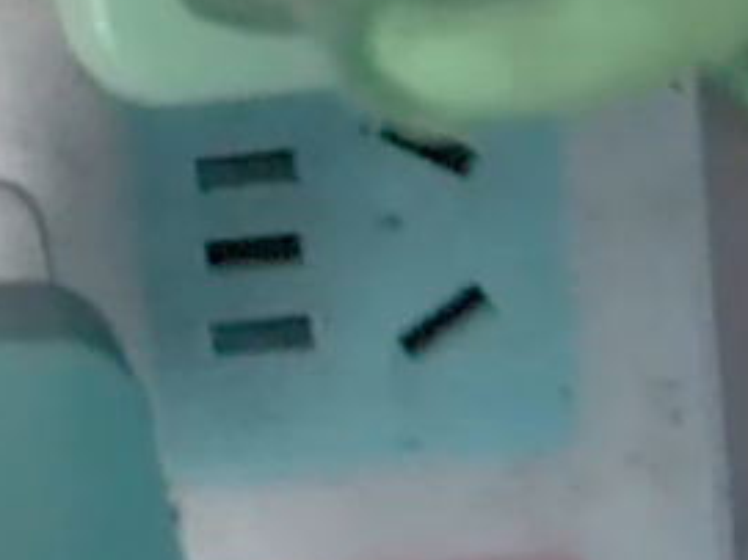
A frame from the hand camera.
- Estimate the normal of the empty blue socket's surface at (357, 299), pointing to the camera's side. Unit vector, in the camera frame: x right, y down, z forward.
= x=0.23, y=0.33, z=-0.91
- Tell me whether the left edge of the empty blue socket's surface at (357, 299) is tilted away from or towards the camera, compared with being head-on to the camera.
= Towards the camera.
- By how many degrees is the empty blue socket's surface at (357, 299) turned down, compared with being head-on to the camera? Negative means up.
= 20
